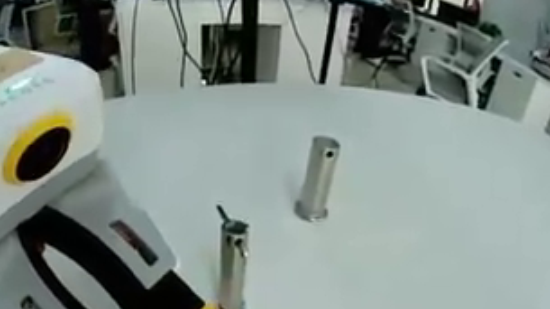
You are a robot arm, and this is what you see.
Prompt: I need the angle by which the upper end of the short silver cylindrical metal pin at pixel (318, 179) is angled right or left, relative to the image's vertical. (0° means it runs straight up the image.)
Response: 12° right.

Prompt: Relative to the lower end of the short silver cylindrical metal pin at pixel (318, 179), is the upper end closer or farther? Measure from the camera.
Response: Closer.

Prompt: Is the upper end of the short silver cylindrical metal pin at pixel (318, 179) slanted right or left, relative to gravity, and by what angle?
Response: 0°.

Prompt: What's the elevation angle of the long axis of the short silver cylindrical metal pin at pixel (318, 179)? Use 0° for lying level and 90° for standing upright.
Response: 88°.

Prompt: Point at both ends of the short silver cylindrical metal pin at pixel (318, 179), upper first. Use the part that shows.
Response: (327, 136) and (309, 221)

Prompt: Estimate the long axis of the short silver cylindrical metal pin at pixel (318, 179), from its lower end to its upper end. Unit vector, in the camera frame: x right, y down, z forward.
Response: (0.12, -0.89, -0.44)

